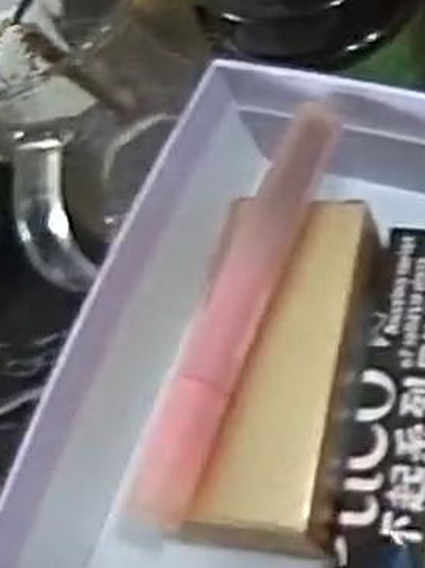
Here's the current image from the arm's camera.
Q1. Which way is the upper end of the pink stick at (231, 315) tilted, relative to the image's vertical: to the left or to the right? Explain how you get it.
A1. Ends: upper (323, 108); lower (150, 525)
Result: To the right.

